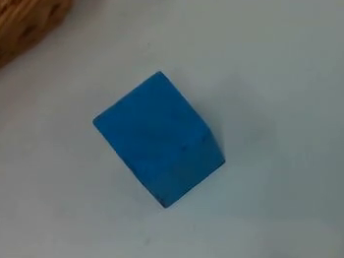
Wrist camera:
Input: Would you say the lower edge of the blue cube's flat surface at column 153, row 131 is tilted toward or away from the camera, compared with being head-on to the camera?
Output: Toward the camera
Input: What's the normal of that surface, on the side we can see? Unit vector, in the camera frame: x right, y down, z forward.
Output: (-0.24, -0.38, -0.89)
